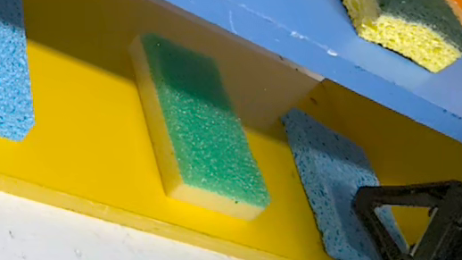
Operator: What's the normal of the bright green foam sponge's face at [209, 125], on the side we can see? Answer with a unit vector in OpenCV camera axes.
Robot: x=0.67, y=-0.57, z=-0.48
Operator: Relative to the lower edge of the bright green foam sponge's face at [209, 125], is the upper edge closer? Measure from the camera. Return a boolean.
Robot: False
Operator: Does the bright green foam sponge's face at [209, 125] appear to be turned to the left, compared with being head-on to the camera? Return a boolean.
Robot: False
